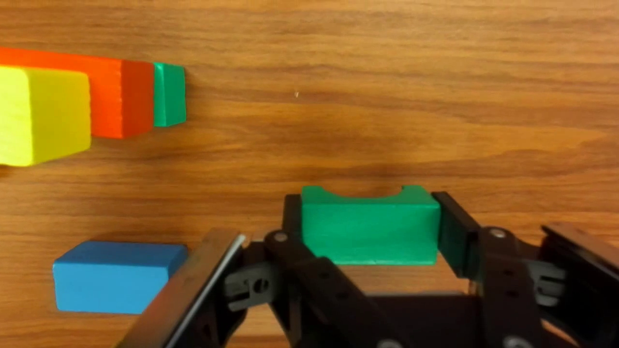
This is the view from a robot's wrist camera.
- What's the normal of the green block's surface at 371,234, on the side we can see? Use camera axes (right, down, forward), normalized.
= [-0.01, 0.14, -0.99]
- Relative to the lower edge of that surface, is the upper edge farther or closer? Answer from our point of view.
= closer
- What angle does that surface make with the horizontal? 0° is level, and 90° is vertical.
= 4 degrees
